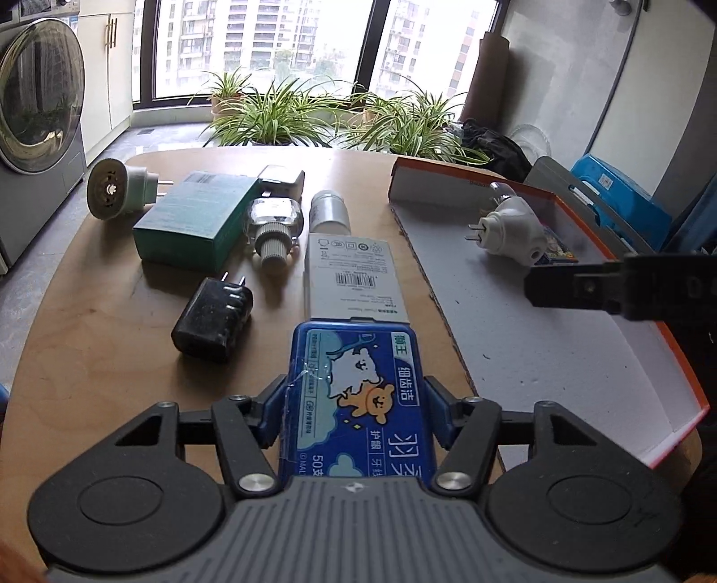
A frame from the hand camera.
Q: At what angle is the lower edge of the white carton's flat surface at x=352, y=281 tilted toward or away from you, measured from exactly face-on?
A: toward by 47 degrees
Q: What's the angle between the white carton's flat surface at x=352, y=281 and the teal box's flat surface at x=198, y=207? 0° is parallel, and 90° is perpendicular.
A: 2 degrees
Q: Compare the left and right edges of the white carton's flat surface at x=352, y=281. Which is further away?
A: right
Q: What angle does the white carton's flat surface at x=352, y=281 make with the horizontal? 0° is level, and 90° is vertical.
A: 1 degree
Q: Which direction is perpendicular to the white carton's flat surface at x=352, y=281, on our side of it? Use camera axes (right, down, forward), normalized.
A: (0.18, -0.70, -0.69)
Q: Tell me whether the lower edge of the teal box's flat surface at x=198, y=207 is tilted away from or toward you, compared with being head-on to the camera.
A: toward
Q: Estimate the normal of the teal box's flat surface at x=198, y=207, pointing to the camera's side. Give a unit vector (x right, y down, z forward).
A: (0.20, -0.71, -0.67)
